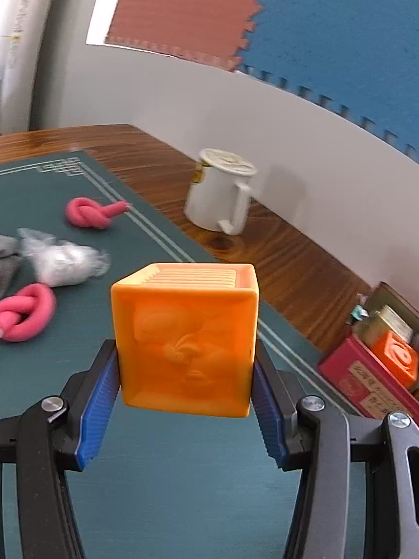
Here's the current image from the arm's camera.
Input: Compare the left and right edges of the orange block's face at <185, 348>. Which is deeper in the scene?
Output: left
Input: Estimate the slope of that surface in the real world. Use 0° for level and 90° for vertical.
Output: 65°
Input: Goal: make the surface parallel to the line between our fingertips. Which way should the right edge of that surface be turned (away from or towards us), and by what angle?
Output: turn it 11° away from us
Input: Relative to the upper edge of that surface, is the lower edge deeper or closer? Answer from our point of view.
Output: deeper
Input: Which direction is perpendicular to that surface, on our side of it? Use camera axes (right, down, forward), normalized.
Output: [-0.09, 0.20, -0.97]
